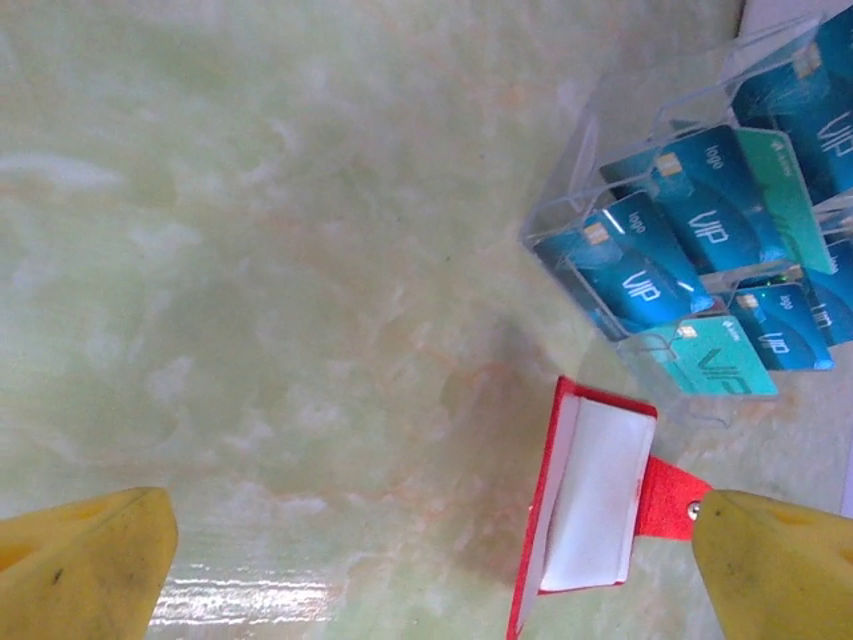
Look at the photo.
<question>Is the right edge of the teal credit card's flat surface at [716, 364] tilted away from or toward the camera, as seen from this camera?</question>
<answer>toward</answer>
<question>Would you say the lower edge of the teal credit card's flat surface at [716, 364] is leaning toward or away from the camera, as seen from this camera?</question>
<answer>away</answer>
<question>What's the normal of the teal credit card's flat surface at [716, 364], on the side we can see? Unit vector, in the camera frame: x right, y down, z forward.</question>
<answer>x=-0.34, y=0.85, z=-0.41</answer>
